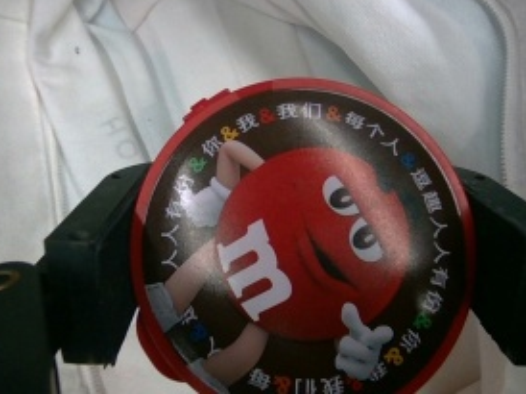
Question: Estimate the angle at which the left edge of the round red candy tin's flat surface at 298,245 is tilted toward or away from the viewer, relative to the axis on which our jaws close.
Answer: 1° away.

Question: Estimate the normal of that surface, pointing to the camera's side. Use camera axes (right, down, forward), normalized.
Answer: x=0.01, y=0.01, z=-1.00

